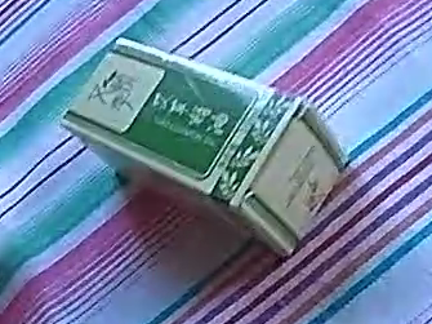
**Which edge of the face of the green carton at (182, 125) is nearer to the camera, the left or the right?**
The right edge

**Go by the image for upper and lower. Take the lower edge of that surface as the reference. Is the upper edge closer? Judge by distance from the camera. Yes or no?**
No

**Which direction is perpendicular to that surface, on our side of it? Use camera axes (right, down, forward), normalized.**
(-0.46, -0.47, -0.75)

